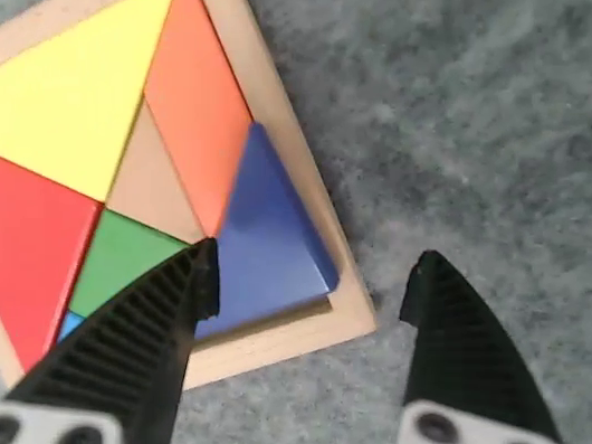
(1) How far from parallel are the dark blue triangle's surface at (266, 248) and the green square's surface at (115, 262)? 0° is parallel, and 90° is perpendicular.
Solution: 2 deg
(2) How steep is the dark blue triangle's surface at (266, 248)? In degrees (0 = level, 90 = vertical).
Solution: 2 deg
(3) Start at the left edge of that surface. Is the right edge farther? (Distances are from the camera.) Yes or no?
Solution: No
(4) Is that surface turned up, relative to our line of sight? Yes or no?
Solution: No
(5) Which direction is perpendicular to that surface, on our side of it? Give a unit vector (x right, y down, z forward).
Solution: x=-0.15, y=0.30, z=-0.94
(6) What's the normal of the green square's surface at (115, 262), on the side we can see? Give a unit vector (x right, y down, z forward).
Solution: x=-0.12, y=0.27, z=-0.95
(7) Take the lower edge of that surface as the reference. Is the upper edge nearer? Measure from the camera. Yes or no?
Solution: Yes
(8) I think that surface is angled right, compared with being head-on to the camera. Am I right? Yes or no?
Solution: No
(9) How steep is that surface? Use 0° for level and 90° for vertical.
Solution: 1 deg
